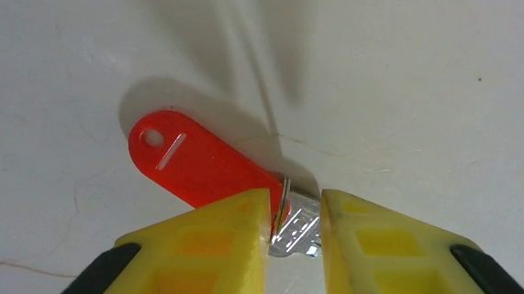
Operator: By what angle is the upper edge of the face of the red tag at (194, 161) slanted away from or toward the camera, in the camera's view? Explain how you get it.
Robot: Normal (right, down, forward): (-0.09, 0.45, -0.89)
Result: 29° toward the camera.
